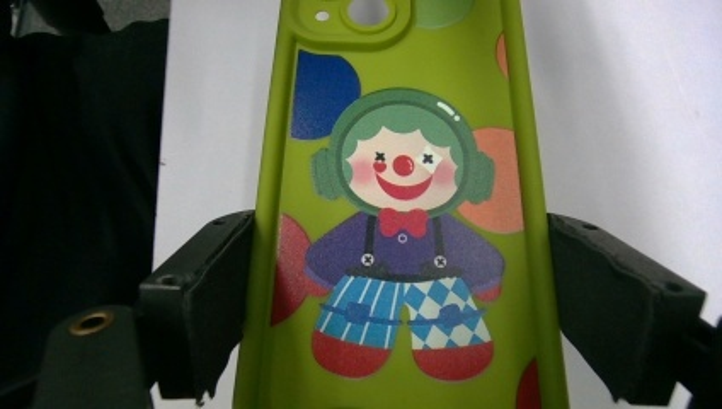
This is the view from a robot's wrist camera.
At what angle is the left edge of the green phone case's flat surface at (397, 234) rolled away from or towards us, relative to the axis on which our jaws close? away by 1°
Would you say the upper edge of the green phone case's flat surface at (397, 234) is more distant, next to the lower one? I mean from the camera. yes
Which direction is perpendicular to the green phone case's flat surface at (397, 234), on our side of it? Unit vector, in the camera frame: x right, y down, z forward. x=-0.01, y=-0.31, z=-0.95
